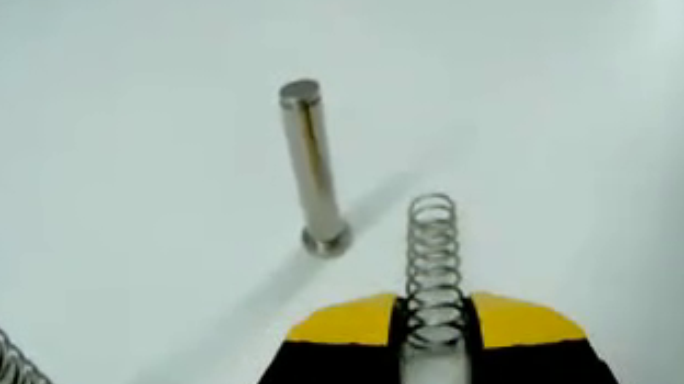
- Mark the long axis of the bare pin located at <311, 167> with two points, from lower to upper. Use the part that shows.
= <329, 254> and <295, 80>
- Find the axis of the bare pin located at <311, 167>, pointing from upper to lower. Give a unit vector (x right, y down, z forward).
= [0.11, 0.74, 0.66]
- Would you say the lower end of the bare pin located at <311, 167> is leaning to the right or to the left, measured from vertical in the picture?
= Right
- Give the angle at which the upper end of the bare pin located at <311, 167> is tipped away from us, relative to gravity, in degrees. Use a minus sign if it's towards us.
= -1
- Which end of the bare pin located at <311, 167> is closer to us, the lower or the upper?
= Upper
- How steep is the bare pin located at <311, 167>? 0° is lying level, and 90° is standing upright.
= 89 degrees
